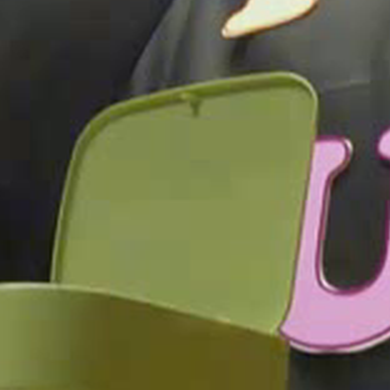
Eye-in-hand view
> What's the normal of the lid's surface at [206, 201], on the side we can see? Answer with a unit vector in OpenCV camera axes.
(-0.56, -0.25, -0.79)
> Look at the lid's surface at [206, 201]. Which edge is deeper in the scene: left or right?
left
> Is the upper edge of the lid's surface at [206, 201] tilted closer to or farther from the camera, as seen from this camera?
farther
